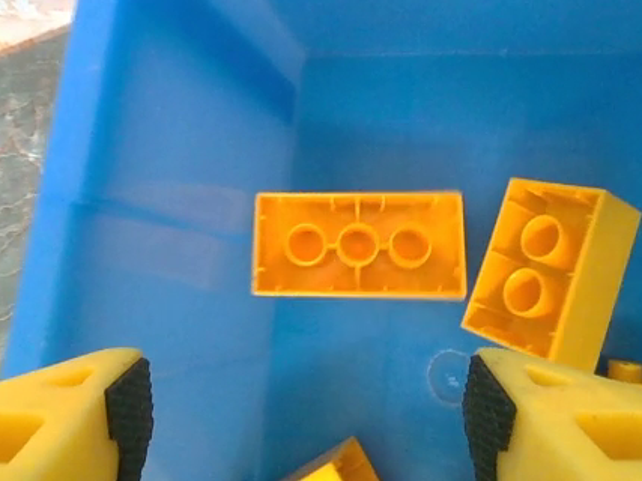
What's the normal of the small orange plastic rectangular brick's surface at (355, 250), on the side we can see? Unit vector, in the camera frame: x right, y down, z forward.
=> (-0.21, -0.08, -0.97)
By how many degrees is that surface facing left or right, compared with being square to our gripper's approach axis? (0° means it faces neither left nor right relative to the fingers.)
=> Left by 17 degrees.
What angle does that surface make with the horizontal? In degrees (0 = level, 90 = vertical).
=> 4 degrees.
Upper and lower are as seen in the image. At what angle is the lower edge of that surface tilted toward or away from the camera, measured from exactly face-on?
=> Toward by 4 degrees.
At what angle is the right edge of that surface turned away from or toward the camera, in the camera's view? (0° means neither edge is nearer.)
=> Toward by 9 degrees.
